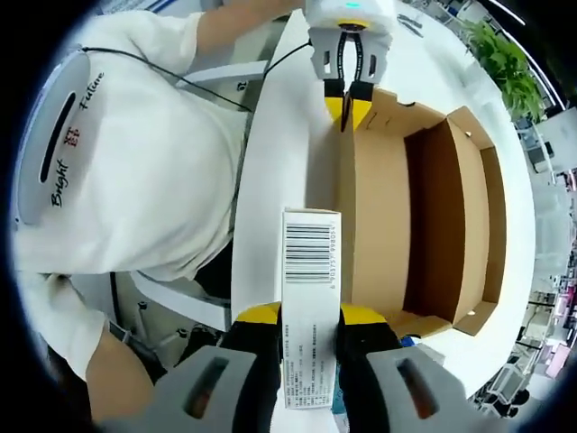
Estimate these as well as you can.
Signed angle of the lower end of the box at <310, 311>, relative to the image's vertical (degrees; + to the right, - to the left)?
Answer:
-1
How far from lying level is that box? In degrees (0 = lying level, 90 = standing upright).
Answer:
5°.
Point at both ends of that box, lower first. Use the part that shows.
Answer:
<308, 409> and <310, 210>
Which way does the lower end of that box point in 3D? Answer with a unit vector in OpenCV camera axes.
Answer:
x=-0.02, y=0.98, z=-0.21
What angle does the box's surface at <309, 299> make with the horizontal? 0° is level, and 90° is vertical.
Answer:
5°.
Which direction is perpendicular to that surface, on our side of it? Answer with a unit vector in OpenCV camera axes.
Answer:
x=0.02, y=-0.21, z=-0.98
